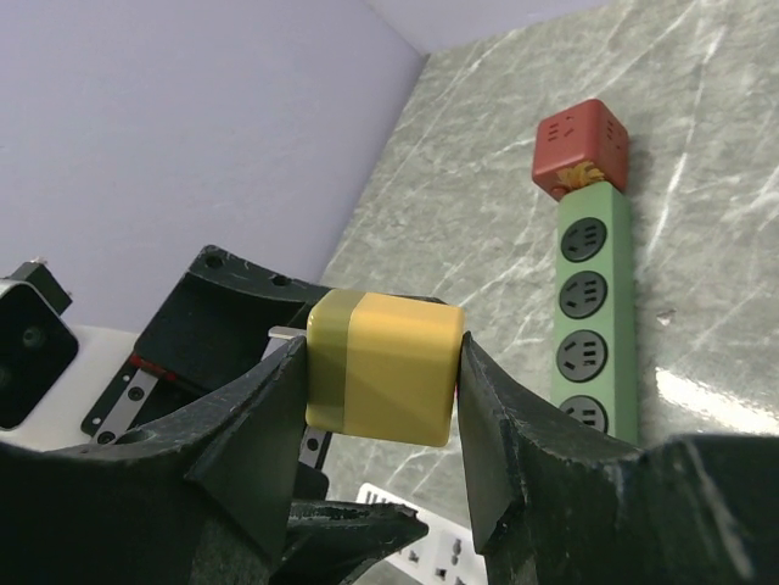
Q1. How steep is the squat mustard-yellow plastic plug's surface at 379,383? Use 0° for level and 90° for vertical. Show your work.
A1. Normal (right, down, forward): [-0.11, 0.30, -0.95]
Up: [-0.75, -0.36, -0.55]
Result: 60 deg

